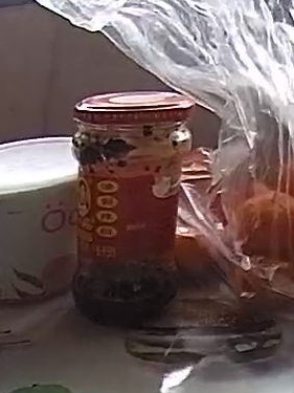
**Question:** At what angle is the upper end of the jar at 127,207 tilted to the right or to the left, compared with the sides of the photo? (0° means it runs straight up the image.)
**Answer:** to the right by 2 deg

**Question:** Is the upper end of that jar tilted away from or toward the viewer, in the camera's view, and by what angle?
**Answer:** toward the viewer by 21 deg

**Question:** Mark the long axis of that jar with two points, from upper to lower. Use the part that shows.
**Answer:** 133,91 and 126,324

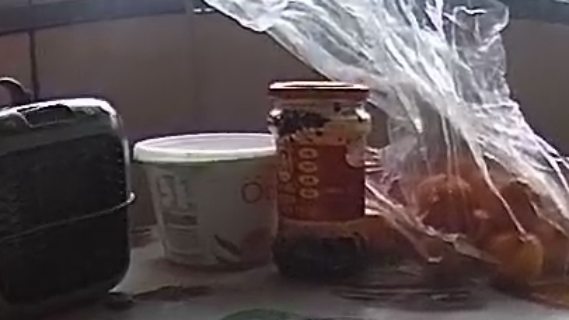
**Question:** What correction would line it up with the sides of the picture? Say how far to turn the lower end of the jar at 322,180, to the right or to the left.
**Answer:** 0 deg

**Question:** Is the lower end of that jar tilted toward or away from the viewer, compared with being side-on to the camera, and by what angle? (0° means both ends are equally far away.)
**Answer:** away from the viewer by 10 deg

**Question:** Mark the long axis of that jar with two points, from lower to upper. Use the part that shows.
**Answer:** 322,280 and 322,82

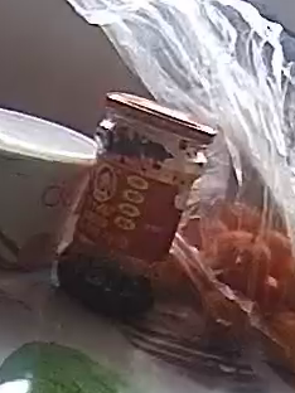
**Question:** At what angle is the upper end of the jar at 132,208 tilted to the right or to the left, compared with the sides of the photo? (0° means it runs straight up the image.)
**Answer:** to the right by 16 deg

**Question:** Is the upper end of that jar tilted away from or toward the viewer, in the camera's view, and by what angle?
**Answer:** toward the viewer by 15 deg

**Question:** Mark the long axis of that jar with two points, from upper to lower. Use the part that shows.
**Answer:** 162,103 and 99,315

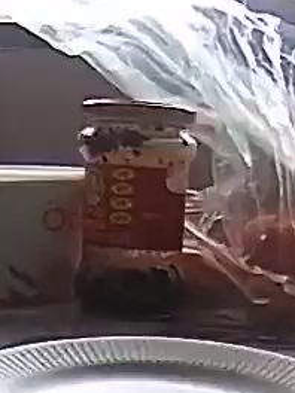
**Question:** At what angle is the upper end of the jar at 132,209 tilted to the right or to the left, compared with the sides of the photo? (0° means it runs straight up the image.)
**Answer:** to the right by 3 deg

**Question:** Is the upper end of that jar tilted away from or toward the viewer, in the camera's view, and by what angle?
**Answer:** toward the viewer by 5 deg

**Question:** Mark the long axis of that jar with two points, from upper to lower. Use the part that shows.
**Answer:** 136,101 and 126,318

